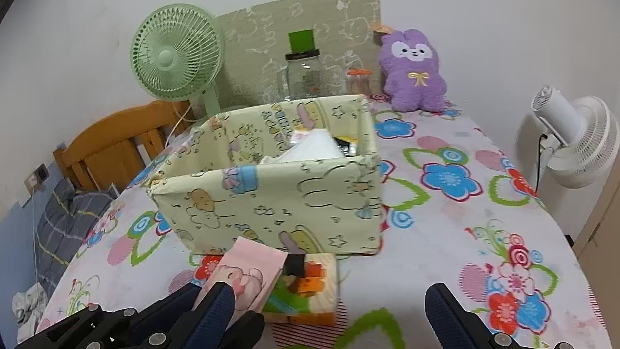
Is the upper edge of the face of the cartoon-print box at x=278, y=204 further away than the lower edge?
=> nope
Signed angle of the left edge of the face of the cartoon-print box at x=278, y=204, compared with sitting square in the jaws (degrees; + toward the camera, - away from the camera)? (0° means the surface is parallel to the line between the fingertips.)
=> -2
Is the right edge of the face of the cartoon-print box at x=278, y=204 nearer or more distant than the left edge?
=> nearer
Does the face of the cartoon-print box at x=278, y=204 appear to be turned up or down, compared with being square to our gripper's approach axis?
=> down
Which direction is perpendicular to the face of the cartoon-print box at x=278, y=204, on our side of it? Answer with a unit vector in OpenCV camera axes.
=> [-0.09, 0.55, -0.83]
